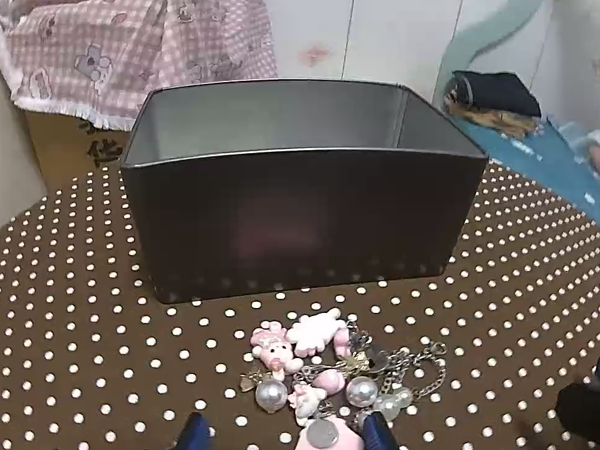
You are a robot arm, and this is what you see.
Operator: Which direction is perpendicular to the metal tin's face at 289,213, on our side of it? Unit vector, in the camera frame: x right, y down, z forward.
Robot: (0.20, 0.60, -0.78)
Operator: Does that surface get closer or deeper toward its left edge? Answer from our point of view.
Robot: Closer.
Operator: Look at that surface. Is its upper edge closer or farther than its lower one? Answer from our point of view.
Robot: Closer.
